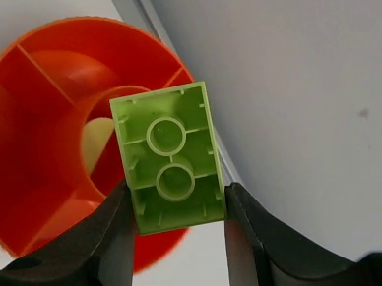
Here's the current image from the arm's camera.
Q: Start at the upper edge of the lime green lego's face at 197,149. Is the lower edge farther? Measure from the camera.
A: Yes.
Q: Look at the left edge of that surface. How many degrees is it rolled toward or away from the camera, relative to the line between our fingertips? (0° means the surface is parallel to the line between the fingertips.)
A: 1 degree away from the camera.
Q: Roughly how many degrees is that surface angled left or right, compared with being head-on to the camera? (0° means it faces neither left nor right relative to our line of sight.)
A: 1 degree right.
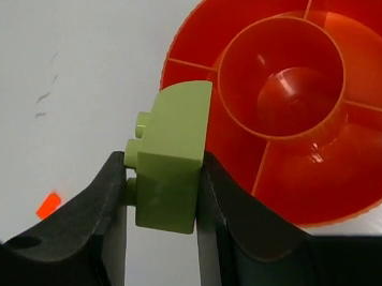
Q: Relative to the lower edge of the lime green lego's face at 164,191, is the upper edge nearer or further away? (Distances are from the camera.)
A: Nearer.
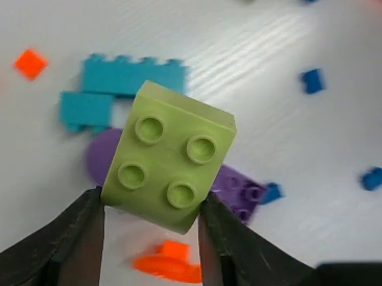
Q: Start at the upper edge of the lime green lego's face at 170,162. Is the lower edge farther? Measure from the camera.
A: Yes.
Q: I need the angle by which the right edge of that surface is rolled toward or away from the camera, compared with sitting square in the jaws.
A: 4 degrees toward the camera.
